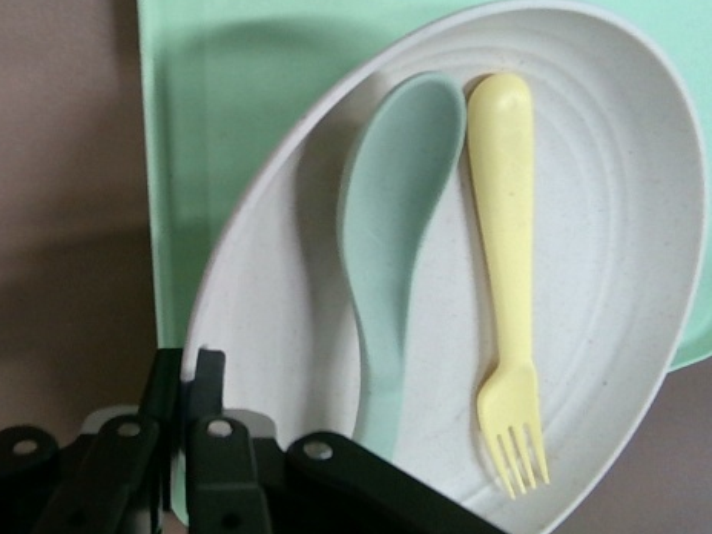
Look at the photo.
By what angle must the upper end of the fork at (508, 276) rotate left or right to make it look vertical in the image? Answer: Turn it 3° right
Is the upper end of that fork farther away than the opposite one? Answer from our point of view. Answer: No
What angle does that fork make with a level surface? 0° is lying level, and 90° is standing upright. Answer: 2°
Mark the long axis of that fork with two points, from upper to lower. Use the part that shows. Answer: (498, 74) and (519, 498)
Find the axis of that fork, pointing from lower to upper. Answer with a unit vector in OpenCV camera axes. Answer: x=-0.12, y=-0.86, z=-0.49
